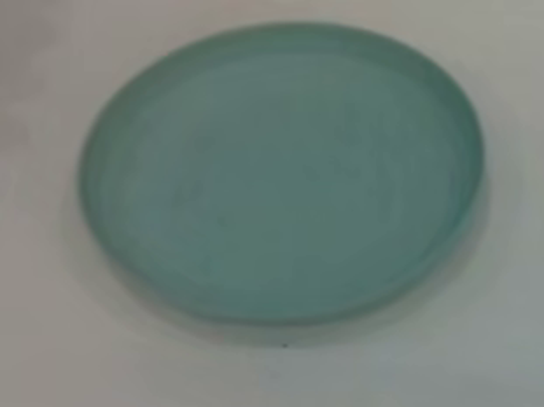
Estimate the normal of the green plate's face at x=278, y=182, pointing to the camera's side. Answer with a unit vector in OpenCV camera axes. x=-0.16, y=-0.64, z=-0.75
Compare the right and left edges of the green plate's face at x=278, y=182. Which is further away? left
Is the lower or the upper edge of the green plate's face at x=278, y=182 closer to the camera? lower
